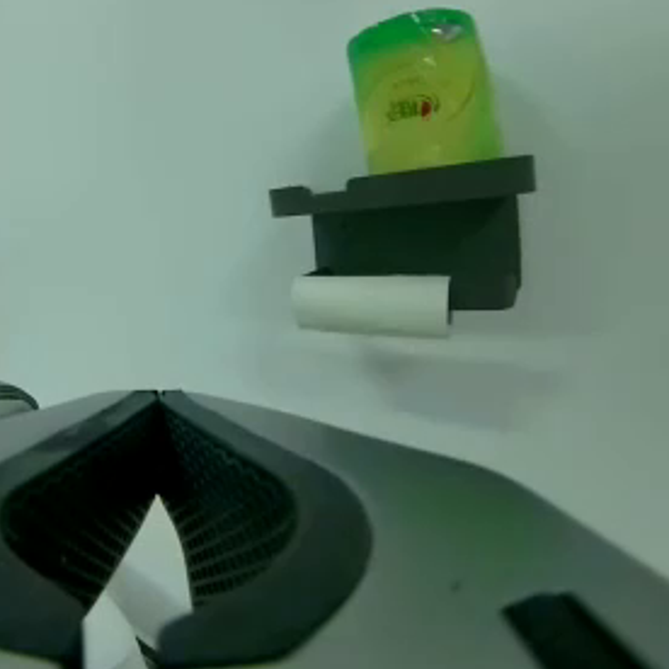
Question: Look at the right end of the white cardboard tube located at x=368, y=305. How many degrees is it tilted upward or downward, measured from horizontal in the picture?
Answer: 1 deg down

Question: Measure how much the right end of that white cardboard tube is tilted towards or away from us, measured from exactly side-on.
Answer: 21 deg towards

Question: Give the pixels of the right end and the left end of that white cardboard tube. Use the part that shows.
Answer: x=450, y=305 and x=291, y=303

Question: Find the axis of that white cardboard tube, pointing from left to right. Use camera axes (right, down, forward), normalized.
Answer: [0.91, 0.07, -0.41]

